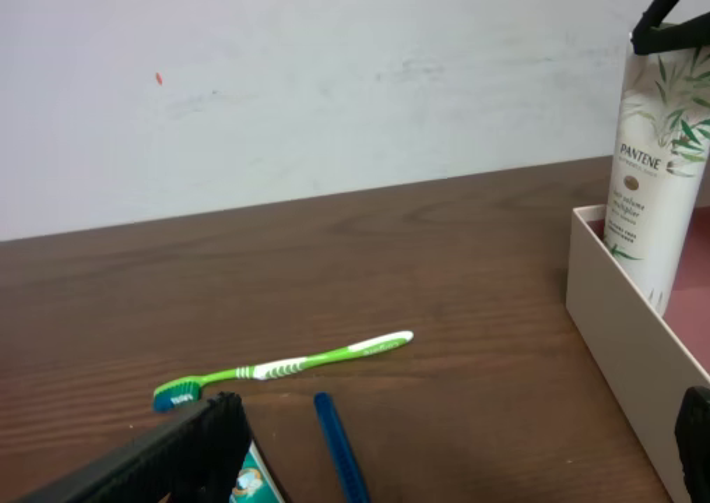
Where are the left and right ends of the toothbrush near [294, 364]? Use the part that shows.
[151, 393] and [413, 339]

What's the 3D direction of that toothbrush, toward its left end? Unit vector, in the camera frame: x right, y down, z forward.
[-0.98, 0.17, 0.02]

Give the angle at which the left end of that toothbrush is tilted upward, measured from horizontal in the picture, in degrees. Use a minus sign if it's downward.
-12

